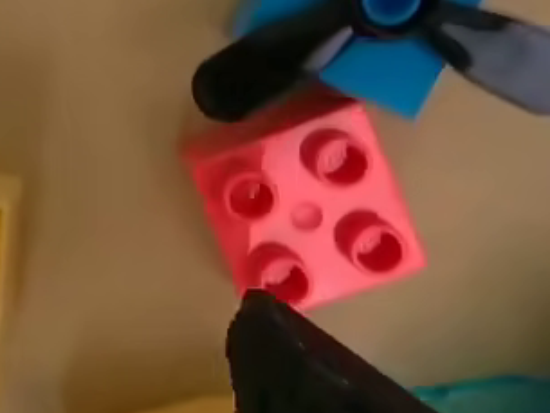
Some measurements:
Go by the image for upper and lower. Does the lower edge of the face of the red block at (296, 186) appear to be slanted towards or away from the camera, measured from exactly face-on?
Away.
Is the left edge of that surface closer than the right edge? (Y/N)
Y
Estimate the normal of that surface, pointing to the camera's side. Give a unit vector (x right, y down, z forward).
x=0.24, y=0.20, z=-0.95
